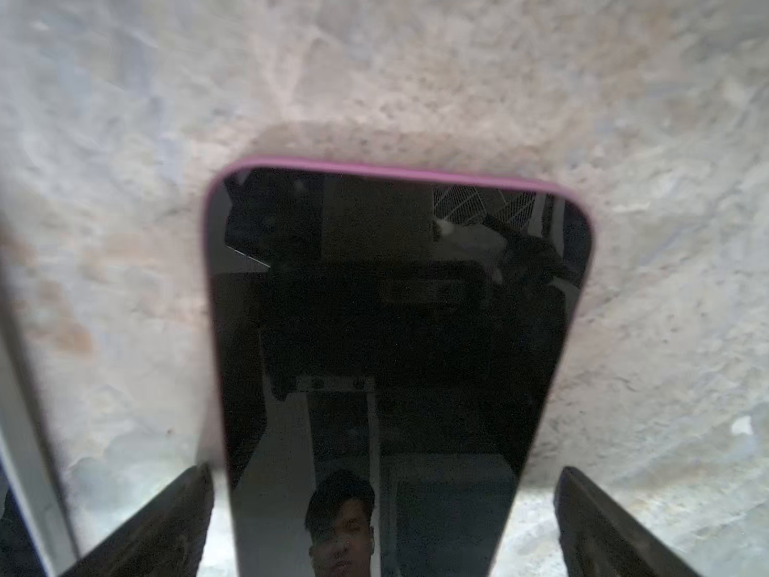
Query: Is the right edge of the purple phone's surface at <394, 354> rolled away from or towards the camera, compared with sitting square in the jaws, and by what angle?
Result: 0°
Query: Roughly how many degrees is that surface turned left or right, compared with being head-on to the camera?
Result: 4° right
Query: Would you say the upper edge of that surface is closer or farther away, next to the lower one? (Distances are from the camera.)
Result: closer
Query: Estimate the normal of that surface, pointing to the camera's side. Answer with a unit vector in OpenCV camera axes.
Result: (0.04, 0.39, -0.92)
